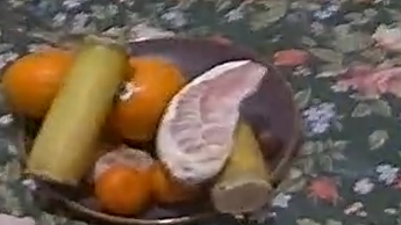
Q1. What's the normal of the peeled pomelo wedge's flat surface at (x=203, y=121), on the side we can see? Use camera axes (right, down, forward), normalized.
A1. [-0.16, -0.72, -0.68]

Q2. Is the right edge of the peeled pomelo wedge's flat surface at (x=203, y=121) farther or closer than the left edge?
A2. closer

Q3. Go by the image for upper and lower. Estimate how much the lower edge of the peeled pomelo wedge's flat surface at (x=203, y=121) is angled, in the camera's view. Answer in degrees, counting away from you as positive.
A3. -46

